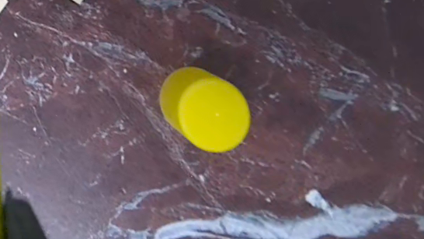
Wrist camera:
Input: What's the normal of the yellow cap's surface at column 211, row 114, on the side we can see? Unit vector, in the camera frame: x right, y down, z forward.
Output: (0.29, 0.20, -0.94)
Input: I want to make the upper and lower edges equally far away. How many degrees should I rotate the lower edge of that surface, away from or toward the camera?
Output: Turn it toward the camera by 11°
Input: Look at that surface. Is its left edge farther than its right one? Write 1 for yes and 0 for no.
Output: 0
